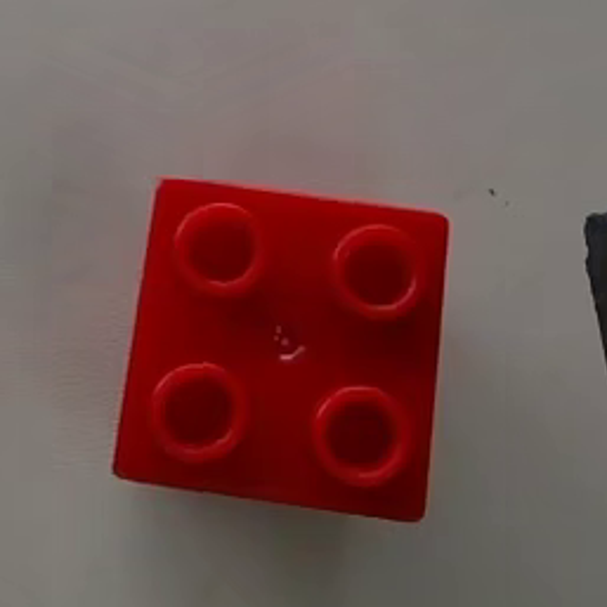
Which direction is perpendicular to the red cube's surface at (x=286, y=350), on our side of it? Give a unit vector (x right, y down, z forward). [0.08, -0.01, -1.00]
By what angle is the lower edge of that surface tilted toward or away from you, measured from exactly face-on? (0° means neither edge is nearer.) 2° away from me
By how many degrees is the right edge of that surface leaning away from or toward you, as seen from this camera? 3° away from me
